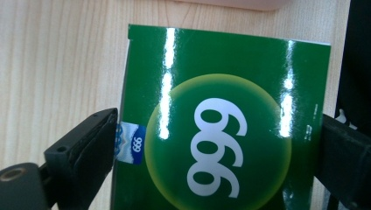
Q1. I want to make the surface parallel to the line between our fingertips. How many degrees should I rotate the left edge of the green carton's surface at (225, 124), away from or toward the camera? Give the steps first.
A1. Normal (right, down, forward): x=-0.03, y=0.01, z=-1.00
Line between the fingertips: x=1.00, y=0.01, z=0.00
Result: turn it toward the camera by 2°

